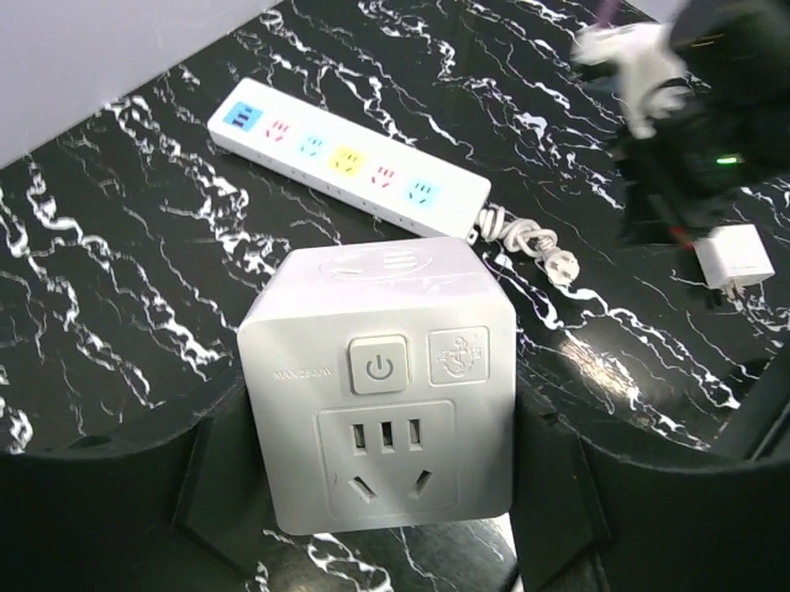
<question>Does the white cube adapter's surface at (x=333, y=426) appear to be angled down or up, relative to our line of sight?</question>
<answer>Down</answer>
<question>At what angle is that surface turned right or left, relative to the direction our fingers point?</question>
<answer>Right by 2 deg</answer>
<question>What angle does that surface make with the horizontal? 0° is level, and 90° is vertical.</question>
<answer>38 deg</answer>
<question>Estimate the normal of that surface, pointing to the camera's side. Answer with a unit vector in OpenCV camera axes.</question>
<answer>x=0.03, y=0.27, z=-0.96</answer>
